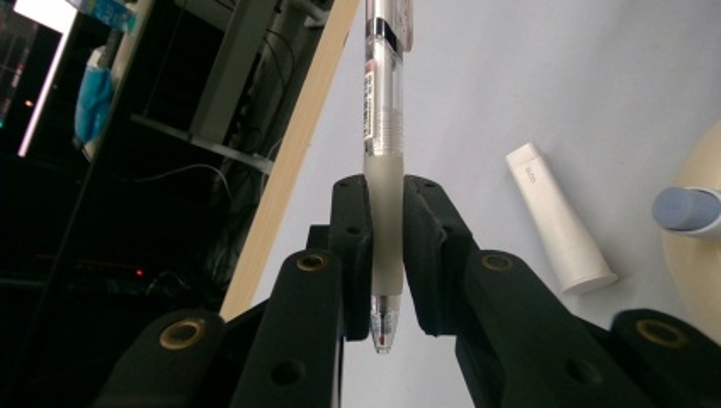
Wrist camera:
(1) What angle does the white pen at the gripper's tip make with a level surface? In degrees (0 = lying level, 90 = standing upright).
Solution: 13 deg
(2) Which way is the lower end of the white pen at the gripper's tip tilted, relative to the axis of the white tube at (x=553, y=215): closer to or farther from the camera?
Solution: Farther from the camera
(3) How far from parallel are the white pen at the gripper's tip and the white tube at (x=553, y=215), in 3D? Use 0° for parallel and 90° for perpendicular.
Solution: 31 deg
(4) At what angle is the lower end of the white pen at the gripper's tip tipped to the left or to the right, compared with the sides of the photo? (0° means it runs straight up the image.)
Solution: 1 deg to the right
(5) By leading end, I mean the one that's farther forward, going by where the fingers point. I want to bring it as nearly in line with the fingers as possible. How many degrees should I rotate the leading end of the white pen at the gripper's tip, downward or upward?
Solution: Turn it 70 deg downward
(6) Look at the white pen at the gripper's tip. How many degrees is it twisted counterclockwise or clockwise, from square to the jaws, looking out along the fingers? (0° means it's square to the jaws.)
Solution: 1 deg counterclockwise
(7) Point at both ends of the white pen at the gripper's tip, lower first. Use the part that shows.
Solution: (x=387, y=353) and (x=383, y=0)
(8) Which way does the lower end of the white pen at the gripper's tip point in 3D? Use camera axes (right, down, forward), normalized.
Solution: (0.01, 1.00, -0.04)
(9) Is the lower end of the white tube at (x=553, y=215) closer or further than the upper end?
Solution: Closer
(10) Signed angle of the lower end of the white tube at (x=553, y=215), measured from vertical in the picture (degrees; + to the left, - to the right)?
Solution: -28
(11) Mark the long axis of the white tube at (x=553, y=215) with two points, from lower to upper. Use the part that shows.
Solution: (x=592, y=288) and (x=517, y=148)
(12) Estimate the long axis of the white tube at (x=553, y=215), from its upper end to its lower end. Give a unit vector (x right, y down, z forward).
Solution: (0.19, 0.84, -0.51)
